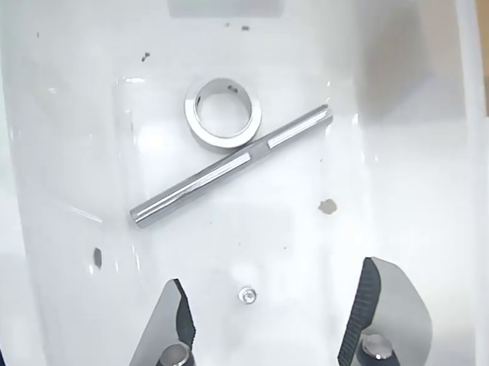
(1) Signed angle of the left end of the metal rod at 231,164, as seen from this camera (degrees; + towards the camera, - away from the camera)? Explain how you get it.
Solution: Ends: left 133,220; right 330,109
Axis, right to left (right, down, forward): [-0.85, 0.50, -0.15]
Result: 9
